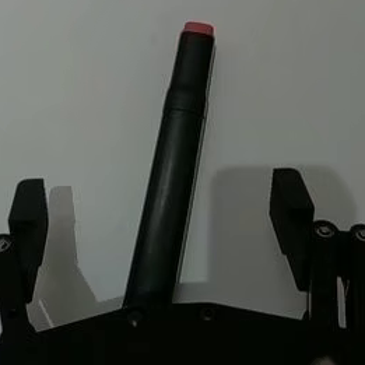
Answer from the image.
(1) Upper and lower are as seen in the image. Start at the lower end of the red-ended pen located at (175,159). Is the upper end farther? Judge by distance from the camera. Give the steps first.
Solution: Ends: upper (198,22); lower (150,311)
Axis, lower to upper (right, down, forward): [0.17, -0.97, 0.19]
Result: yes
